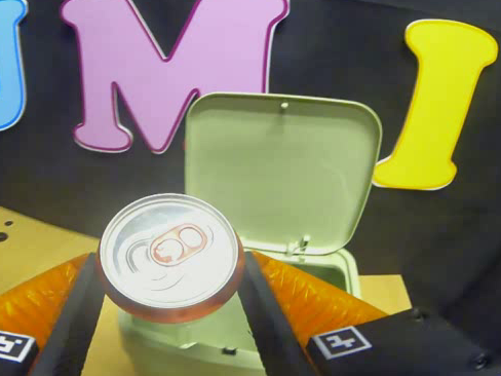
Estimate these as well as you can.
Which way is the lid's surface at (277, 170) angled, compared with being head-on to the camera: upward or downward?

down

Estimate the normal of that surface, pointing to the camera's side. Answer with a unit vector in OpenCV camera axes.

x=-0.19, y=0.47, z=-0.86

